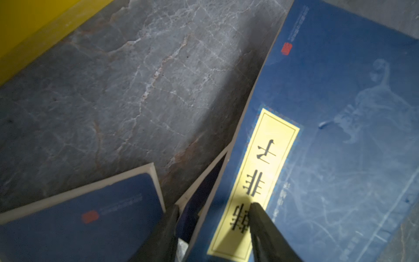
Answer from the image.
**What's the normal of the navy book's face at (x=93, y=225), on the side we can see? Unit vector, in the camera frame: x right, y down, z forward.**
[0.29, 0.09, -0.95]

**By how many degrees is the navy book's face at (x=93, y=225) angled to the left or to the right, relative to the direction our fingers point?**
To the right by 19 degrees.

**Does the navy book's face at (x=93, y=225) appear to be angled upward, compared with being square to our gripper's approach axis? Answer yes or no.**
Yes.

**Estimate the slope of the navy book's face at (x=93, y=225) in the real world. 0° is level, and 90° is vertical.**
6 degrees.

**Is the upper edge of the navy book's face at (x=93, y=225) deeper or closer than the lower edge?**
Closer.

